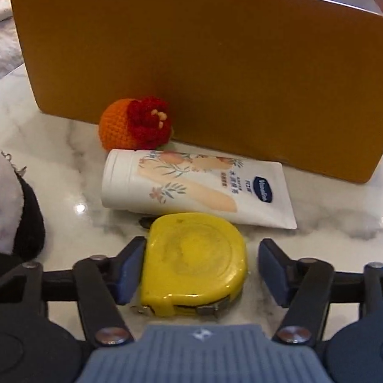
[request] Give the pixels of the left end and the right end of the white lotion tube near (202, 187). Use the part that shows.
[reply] (103, 172) and (300, 200)
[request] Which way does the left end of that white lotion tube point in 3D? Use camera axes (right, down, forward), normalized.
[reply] (-0.98, -0.14, -0.14)
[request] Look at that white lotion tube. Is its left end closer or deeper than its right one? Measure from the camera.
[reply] Closer.
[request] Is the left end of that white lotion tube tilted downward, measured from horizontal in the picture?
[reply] Nope.
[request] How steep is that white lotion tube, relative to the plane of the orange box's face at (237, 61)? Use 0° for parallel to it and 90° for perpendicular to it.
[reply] 19 degrees.
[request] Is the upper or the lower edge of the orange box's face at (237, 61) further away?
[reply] The lower edge.
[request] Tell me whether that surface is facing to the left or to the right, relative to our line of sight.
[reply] To the left.
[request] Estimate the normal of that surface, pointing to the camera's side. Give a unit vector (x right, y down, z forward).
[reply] (-0.34, 0.70, -0.63)
